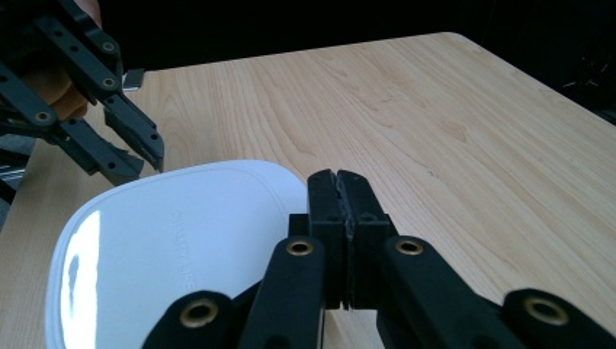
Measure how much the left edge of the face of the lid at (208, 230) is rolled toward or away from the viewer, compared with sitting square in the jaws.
Toward the viewer by 4°
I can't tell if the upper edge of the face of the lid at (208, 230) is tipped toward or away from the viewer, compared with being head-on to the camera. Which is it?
Away from the viewer
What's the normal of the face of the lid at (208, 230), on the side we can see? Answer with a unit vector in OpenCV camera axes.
(0.08, -0.50, -0.86)
